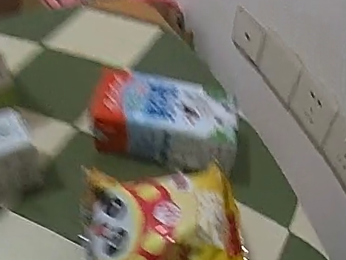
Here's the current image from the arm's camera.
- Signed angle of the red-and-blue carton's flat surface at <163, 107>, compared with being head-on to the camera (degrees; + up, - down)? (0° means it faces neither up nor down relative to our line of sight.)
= 48
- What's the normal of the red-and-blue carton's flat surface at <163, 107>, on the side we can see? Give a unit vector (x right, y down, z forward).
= x=0.11, y=-0.70, z=-0.70
